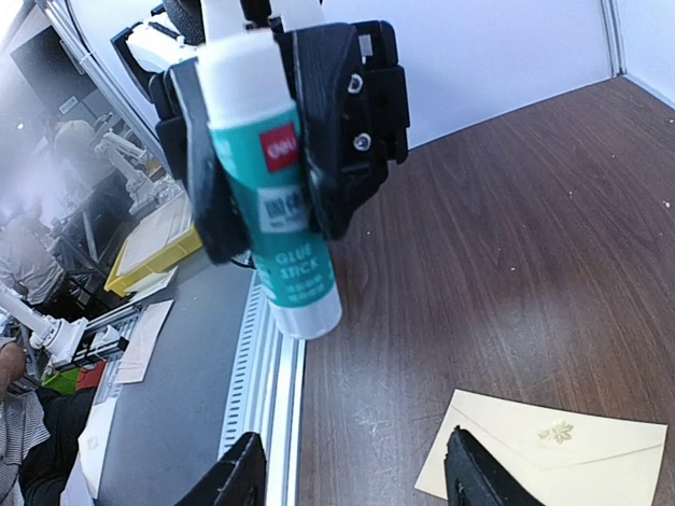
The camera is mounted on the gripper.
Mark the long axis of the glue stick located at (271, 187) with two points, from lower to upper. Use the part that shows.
(314, 338) and (234, 35)

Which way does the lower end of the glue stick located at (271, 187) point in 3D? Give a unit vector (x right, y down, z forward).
x=0.17, y=0.84, z=0.51

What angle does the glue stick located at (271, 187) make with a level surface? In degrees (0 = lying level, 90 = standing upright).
69°

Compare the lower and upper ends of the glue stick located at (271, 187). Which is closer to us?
upper

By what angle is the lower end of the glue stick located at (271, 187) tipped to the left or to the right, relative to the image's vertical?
15° right

